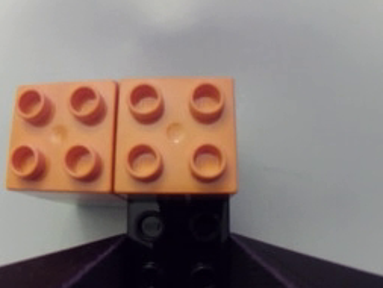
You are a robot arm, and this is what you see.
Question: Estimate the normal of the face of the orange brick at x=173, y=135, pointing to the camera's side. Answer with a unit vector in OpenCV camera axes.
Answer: [-0.02, -0.11, -0.99]

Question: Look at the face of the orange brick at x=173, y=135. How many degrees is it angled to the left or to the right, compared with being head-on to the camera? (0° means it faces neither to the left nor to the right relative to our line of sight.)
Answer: left by 4 degrees

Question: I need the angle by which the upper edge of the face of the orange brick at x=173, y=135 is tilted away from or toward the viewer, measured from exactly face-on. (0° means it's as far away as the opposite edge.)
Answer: away by 8 degrees

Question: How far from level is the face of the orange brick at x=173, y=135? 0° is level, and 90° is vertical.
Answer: 10 degrees

